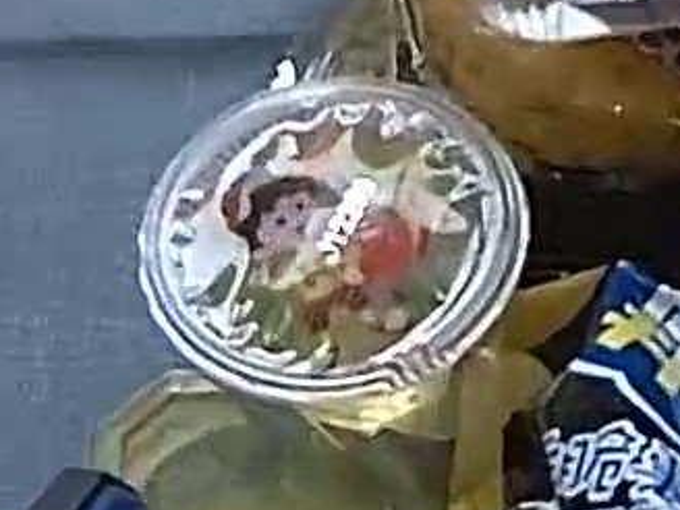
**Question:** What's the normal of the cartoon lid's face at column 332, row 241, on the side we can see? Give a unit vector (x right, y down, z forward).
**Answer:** [-0.14, -0.53, -0.83]

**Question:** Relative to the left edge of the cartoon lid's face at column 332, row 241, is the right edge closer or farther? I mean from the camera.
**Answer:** Closer

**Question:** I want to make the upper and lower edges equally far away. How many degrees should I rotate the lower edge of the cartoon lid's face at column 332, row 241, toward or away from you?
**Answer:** Turn it away from me by 33 degrees

